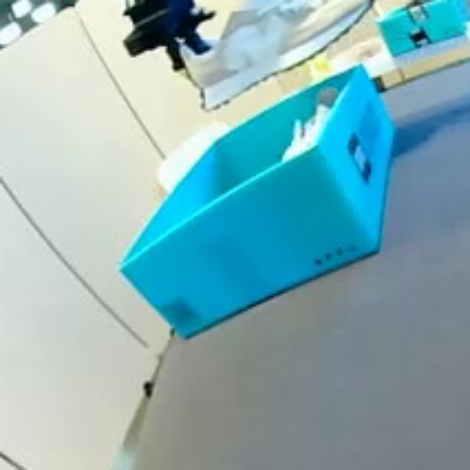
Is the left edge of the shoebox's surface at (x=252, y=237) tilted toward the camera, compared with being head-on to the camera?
Nope.
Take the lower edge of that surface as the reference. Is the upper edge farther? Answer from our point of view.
Nope.
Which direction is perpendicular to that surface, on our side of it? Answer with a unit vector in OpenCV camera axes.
(-0.25, 0.57, -0.78)
